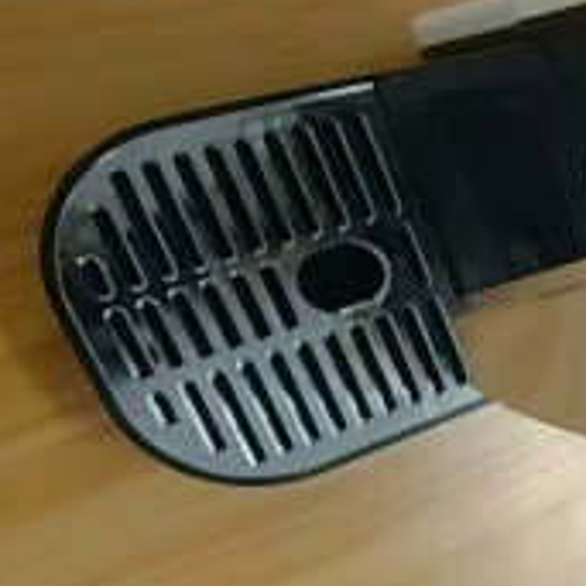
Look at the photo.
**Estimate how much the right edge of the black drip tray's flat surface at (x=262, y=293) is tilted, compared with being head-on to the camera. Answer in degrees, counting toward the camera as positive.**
-10

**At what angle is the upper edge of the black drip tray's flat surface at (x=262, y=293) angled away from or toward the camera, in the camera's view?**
Toward by 7°.

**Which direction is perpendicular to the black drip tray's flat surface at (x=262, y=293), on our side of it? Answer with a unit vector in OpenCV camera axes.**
(0.19, 0.12, -0.97)

